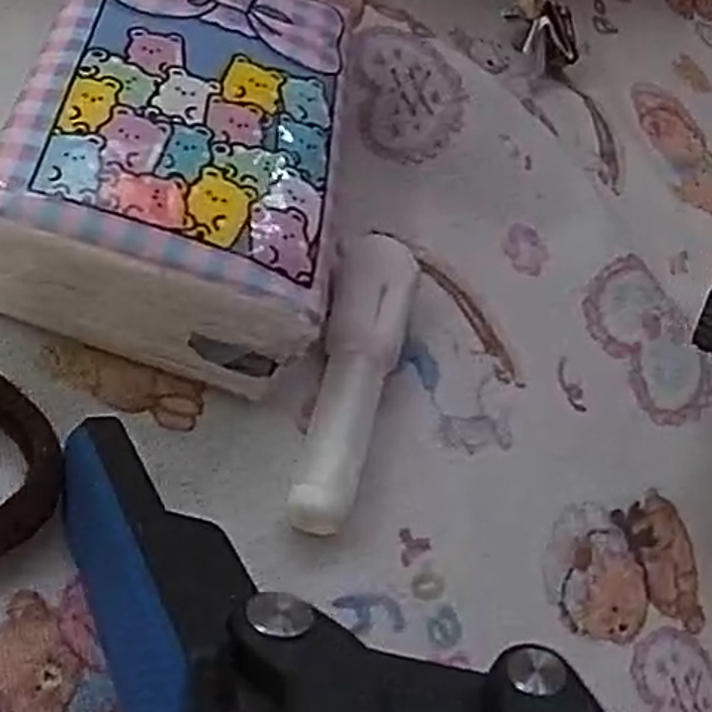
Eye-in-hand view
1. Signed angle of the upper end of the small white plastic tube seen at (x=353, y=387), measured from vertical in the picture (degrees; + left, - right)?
-14
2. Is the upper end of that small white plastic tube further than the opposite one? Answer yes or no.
yes
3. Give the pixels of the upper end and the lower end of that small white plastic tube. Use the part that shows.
(x=386, y=236) and (x=311, y=535)
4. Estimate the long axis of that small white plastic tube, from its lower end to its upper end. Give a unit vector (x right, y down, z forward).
(0.20, -0.82, 0.53)
